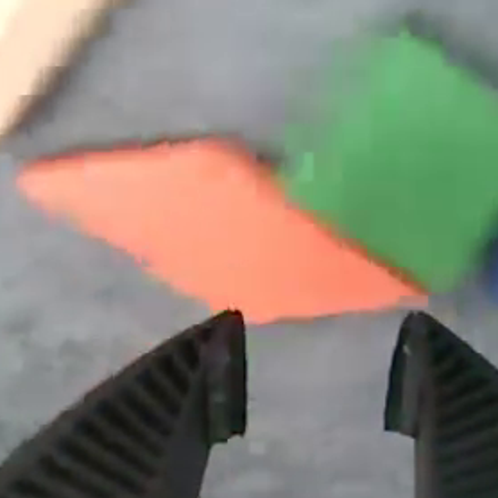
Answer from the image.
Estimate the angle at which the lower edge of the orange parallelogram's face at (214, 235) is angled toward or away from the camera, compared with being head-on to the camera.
28° away from the camera

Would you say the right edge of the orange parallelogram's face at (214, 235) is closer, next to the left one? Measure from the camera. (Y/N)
Y

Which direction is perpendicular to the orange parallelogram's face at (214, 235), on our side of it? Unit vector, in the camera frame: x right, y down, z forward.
x=-0.10, y=0.48, z=-0.87

